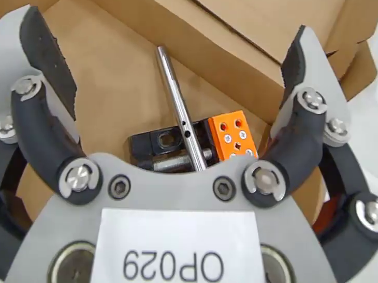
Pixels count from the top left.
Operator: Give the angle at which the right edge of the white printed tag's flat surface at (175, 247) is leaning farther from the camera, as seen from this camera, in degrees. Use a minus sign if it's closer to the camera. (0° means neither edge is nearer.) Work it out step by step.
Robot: Normal (right, down, forward): (0.04, -0.42, -0.91)
Result: 0
